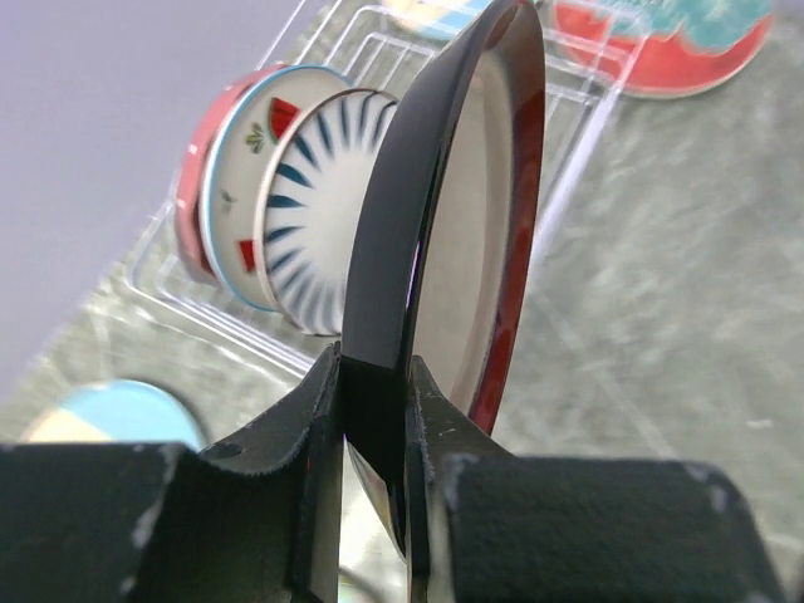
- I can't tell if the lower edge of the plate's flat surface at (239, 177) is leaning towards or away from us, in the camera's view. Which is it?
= away
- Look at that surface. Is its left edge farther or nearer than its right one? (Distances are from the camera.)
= nearer
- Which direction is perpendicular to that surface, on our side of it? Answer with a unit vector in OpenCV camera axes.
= [0.85, 0.31, -0.42]
